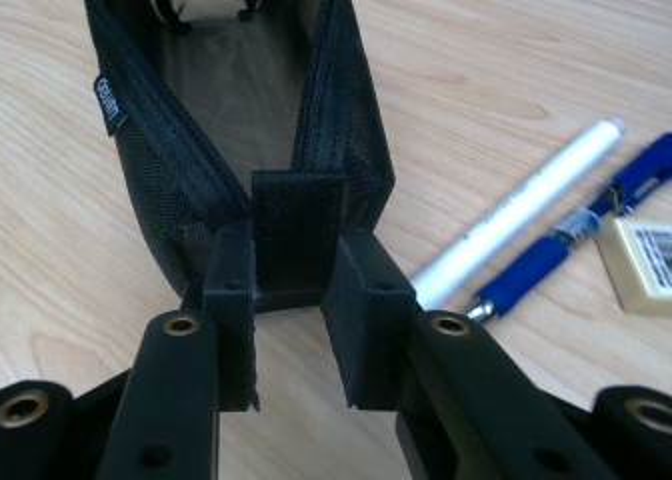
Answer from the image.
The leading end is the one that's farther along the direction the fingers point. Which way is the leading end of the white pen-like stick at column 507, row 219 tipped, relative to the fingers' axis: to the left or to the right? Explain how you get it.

Ends: right column 621, row 119; left column 416, row 300
Axis, left to right (right, down, forward): x=0.71, y=-0.54, z=0.45
Fingers: x=-0.19, y=-0.31, z=0.93
Result: Right

